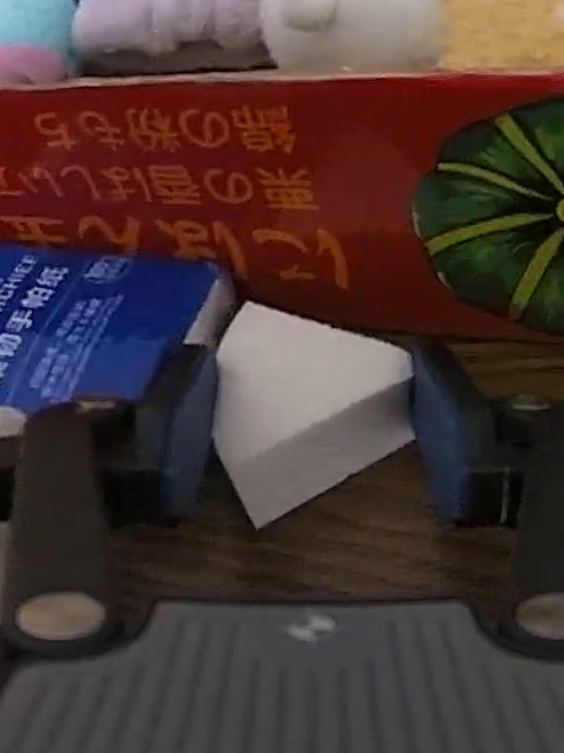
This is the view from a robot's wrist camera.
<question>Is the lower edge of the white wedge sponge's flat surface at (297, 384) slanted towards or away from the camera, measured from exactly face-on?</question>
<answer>Towards.</answer>
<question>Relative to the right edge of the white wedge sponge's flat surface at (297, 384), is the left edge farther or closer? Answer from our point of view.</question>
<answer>Farther.</answer>
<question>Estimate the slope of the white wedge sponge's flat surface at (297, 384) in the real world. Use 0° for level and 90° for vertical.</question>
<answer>1°.</answer>
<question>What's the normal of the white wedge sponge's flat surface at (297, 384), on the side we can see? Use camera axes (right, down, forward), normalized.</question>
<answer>(-0.23, -0.60, -0.76)</answer>
